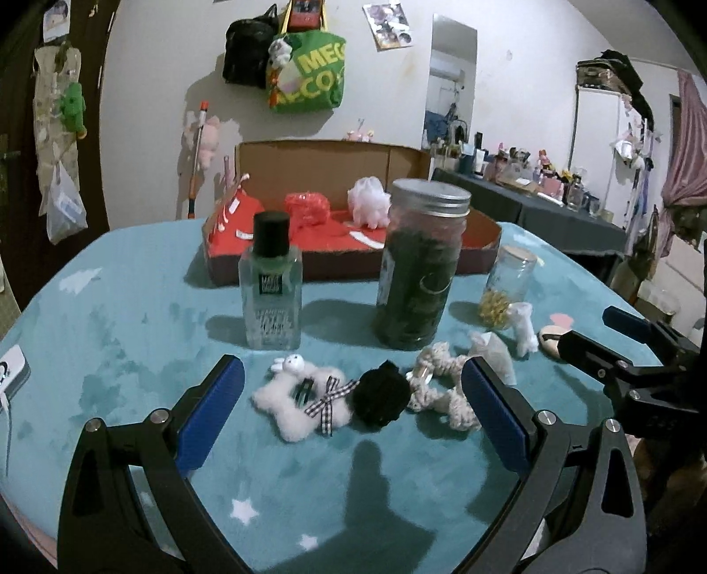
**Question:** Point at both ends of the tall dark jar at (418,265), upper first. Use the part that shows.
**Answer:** (435,180) and (397,350)

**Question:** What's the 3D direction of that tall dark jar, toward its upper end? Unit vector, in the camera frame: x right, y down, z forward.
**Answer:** (0.10, -0.86, -0.51)

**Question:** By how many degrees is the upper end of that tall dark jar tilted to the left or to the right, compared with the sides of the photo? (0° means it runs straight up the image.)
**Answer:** right by 13°

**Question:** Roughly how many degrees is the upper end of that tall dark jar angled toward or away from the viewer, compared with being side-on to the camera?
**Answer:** toward by 27°

